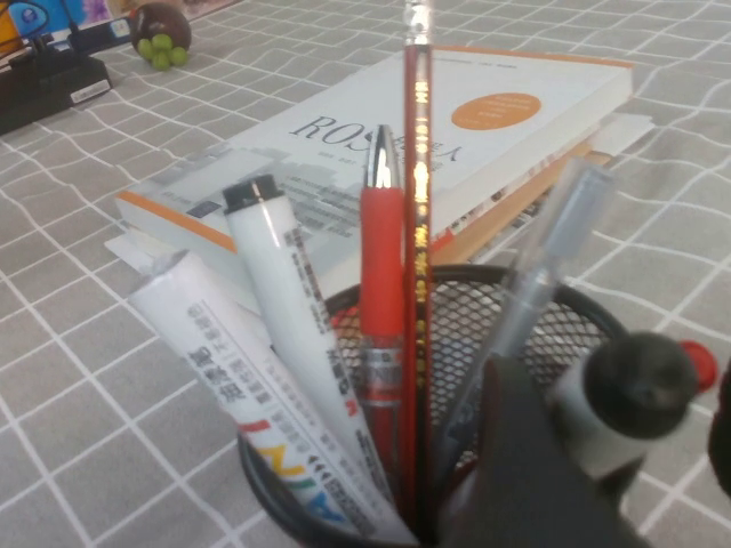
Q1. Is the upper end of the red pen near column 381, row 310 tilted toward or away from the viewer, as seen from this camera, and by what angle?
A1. 8° toward

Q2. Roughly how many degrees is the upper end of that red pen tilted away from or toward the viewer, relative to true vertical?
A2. 30° away

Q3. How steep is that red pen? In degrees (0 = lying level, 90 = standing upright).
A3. 58°

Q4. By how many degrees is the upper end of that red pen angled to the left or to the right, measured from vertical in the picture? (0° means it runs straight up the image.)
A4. 1° left

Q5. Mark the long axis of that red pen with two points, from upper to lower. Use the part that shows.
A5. column 379, row 126 and column 384, row 500

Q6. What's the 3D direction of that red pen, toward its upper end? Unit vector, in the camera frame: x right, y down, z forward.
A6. (-0.02, -1.00, -0.07)

